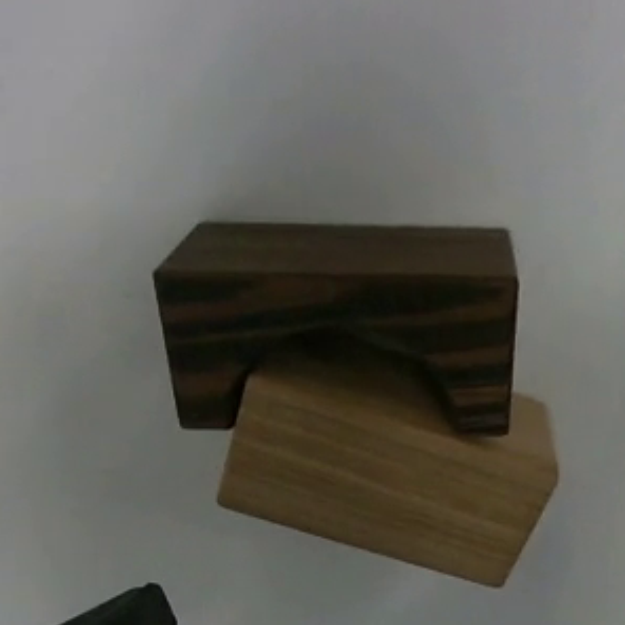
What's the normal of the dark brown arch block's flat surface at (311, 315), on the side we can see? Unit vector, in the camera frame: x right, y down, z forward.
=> (-0.16, 0.35, -0.92)
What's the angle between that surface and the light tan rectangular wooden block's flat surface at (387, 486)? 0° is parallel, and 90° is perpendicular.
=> 1°
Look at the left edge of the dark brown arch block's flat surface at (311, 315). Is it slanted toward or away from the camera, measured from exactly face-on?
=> Away
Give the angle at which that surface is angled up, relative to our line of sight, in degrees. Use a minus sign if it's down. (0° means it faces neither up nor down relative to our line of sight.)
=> -21
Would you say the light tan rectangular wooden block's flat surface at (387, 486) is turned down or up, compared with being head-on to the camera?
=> Down
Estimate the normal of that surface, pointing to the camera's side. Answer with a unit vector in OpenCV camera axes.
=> (-0.15, 0.34, -0.93)
